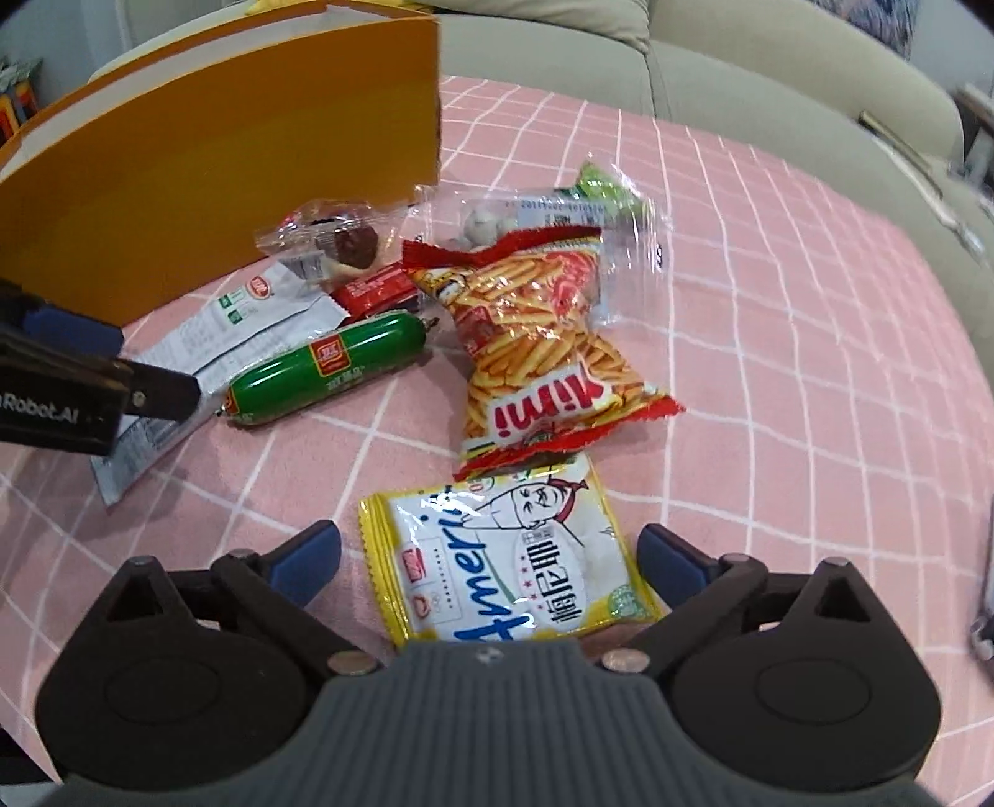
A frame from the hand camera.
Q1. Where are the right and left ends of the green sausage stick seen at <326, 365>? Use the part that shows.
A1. <437, 318> and <219, 416>

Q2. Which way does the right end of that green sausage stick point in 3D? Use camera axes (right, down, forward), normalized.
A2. (0.85, -0.41, 0.34)

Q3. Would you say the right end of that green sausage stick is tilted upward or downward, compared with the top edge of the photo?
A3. Up

